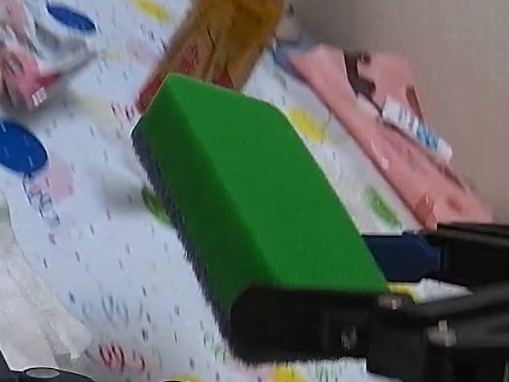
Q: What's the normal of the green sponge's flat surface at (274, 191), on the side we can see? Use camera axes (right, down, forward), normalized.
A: [0.52, -0.69, -0.51]
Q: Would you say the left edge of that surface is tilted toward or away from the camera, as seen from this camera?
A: toward the camera
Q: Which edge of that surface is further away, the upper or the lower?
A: the upper edge
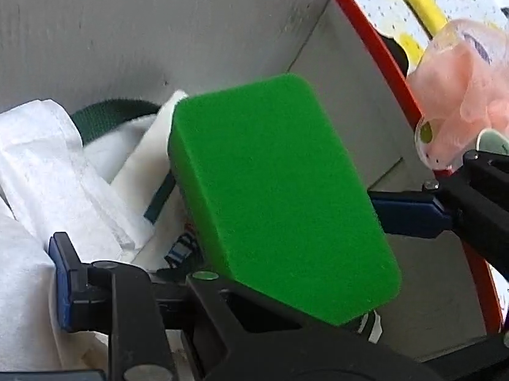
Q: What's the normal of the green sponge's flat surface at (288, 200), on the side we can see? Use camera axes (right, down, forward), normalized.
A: [0.26, -0.42, -0.87]
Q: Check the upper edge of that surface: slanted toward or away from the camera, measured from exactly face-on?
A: away from the camera
